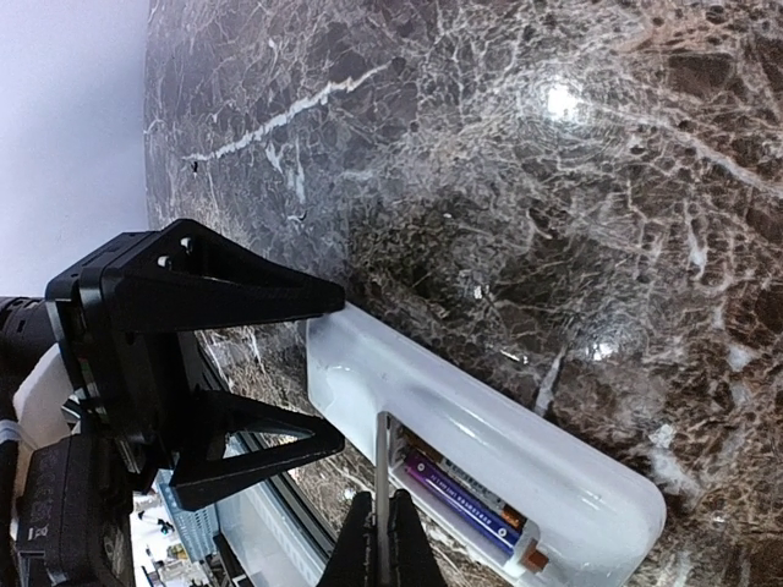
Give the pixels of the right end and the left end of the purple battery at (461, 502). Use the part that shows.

(517, 546) and (406, 456)

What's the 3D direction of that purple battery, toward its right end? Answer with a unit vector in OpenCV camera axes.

(0.66, 0.38, -0.65)

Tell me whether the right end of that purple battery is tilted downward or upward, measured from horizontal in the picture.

Downward.

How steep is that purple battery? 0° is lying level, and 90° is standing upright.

1 degree.

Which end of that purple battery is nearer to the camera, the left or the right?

The right end.

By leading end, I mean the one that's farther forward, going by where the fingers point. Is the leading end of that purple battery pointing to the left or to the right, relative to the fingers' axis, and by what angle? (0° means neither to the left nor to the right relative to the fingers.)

To the left by 40 degrees.

